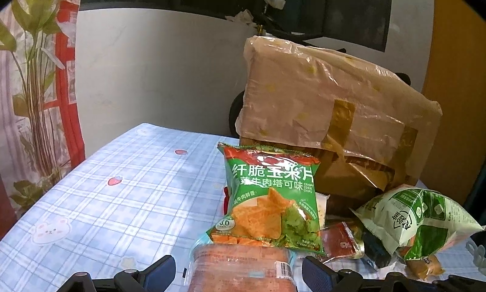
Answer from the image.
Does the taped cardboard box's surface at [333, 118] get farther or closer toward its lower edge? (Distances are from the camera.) farther
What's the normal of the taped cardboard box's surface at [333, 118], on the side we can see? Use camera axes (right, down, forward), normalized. [-0.09, 0.35, -0.93]
